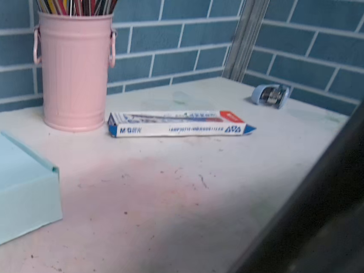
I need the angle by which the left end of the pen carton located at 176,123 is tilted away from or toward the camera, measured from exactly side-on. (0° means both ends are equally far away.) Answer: toward the camera by 25°
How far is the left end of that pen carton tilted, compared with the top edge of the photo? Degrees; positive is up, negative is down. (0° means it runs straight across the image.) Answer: -1
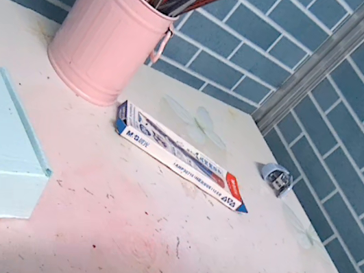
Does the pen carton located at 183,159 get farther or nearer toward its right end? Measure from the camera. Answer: farther
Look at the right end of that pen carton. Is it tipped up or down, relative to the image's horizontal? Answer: down
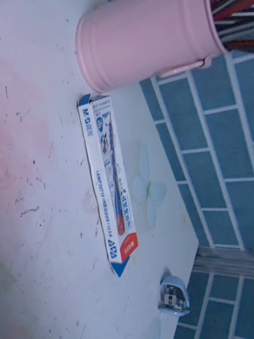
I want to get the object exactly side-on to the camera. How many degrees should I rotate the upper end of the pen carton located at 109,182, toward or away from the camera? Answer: turn it away from the camera by 15°
